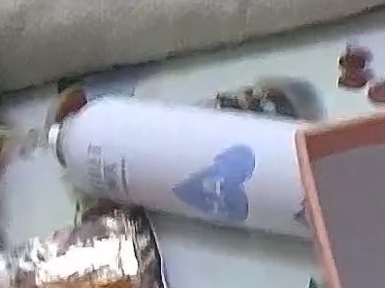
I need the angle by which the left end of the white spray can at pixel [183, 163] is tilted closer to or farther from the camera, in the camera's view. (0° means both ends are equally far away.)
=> Farther by 31°.
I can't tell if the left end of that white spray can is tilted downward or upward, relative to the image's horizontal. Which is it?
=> Up.
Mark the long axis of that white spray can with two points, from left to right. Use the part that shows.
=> [47, 139] and [321, 187]
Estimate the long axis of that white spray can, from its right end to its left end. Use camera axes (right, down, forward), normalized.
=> [-0.86, -0.14, 0.48]
